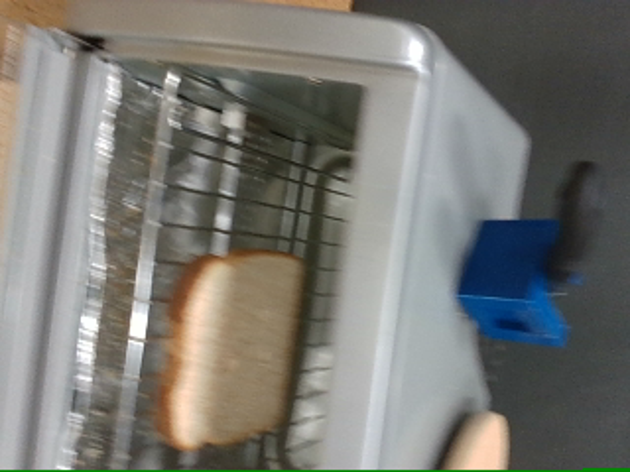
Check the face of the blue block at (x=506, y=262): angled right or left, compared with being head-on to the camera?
Left
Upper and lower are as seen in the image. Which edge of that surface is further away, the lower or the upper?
The upper edge
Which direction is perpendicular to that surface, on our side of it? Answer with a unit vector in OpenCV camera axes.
x=-0.55, y=-0.60, z=-0.58
